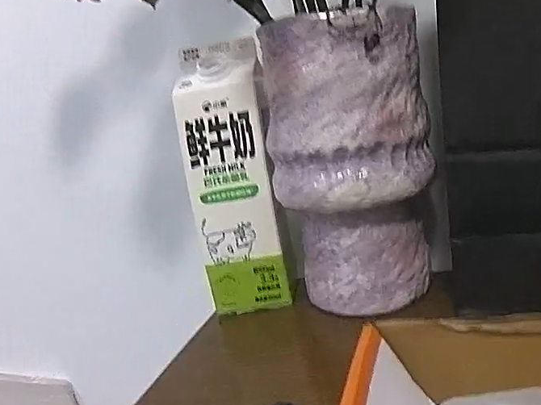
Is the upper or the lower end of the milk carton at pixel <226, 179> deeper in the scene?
The lower end.
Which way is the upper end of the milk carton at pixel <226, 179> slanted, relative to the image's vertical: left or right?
Left.
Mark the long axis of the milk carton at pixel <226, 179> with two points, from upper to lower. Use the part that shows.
<201, 46> and <260, 311>
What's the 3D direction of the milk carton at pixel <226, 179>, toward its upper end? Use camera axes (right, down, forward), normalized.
[-0.22, -0.95, -0.20]
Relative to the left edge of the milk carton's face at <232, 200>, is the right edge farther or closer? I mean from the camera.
Closer.
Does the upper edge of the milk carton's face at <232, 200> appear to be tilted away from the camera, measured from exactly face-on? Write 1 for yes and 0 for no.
0
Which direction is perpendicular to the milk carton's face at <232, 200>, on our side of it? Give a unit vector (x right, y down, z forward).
[-0.14, 0.25, -0.96]
